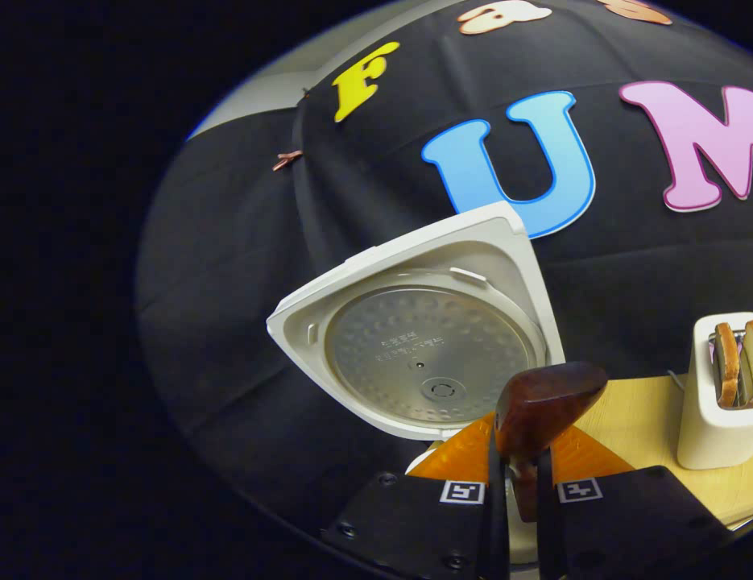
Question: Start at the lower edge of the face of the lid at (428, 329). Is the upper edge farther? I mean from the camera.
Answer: nope

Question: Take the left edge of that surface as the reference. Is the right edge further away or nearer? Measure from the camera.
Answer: nearer

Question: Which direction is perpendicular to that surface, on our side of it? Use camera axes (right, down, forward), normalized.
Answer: [-0.31, 0.45, -0.84]

